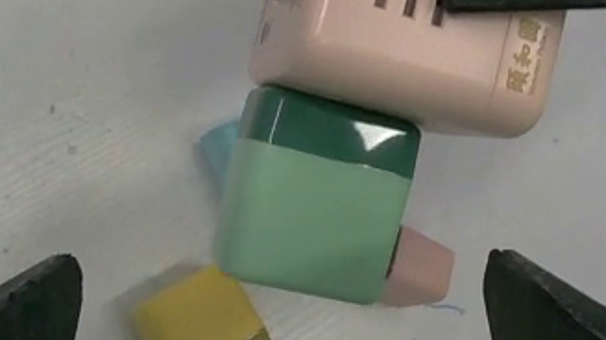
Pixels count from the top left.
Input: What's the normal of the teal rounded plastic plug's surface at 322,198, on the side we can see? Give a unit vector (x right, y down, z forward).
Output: [0.15, 0.12, -0.98]
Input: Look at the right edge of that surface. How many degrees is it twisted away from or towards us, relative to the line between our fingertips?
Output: away from us by 9°
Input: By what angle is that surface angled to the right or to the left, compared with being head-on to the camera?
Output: to the right by 10°
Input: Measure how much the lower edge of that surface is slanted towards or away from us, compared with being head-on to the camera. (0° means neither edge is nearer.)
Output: away from us by 9°
